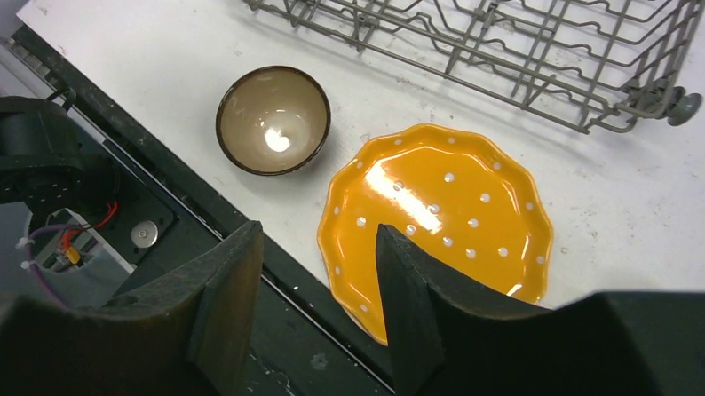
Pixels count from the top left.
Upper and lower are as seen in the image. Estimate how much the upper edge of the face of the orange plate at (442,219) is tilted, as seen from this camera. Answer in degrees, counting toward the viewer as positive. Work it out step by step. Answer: Normal (right, down, forward): (-0.05, -0.18, -0.98)
Result: -7
